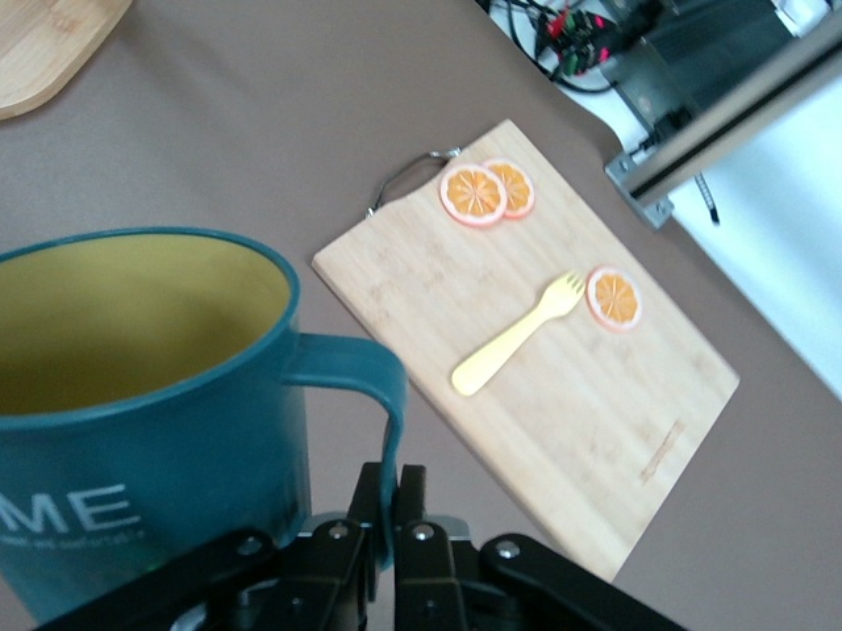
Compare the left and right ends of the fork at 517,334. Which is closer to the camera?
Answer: the left end
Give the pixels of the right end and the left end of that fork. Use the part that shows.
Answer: 582,278 and 454,388
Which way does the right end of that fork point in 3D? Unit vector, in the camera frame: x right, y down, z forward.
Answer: x=0.73, y=-0.55, z=0.41
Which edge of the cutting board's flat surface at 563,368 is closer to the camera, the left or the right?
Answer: the left edge
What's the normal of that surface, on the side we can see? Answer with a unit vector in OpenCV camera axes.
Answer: x=0.31, y=-0.28, z=-0.91
